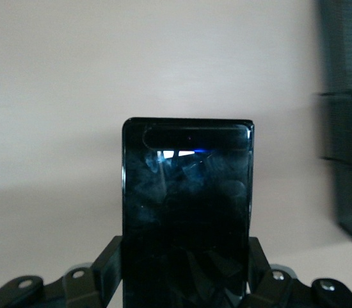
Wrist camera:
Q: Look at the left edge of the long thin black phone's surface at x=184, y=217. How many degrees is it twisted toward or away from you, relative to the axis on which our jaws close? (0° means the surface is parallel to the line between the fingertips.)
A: away by 1 degree
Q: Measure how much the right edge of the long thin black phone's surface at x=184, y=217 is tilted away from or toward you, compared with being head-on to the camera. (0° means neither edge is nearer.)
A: toward by 5 degrees
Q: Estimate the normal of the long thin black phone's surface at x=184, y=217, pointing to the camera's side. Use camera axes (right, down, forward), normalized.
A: x=-0.12, y=0.06, z=-0.99
